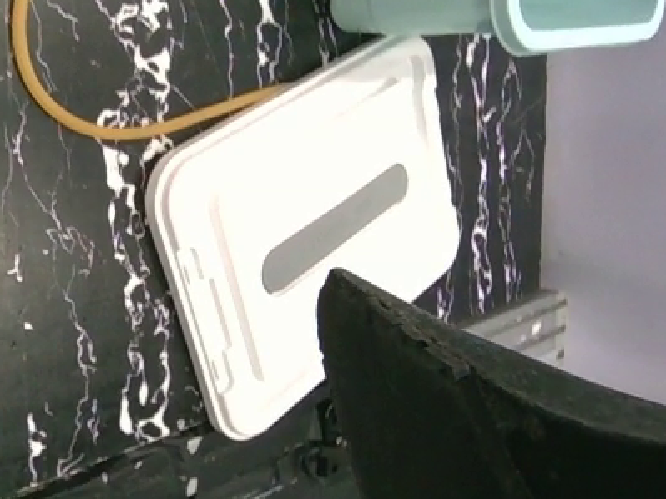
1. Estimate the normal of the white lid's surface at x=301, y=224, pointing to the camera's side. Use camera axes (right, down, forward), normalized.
[0.77, 0.15, -0.62]
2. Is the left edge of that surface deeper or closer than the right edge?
closer
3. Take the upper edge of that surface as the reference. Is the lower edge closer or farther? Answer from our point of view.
farther
